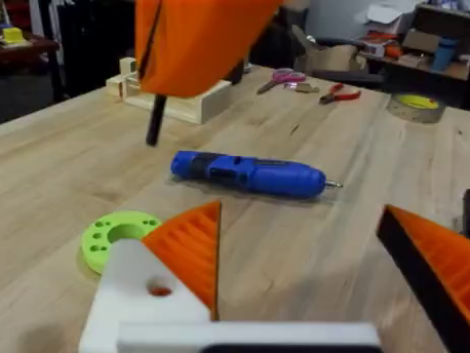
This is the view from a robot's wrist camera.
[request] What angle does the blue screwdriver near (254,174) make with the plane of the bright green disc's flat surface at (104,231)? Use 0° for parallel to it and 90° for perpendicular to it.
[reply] 2°.
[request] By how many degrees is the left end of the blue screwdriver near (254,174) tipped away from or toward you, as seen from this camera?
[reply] 5° away.
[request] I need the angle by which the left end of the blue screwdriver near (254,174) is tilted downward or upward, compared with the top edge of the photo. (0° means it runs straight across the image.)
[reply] 9° up.
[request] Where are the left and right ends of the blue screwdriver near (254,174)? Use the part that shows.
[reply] (171,162) and (341,187)
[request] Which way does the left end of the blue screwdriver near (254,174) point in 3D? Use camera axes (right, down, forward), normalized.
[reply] (-0.98, -0.15, 0.13)
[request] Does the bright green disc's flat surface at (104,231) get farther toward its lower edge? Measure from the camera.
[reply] No.
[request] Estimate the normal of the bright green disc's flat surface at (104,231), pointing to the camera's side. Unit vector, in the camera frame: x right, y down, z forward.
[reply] (0.10, -0.85, -0.52)
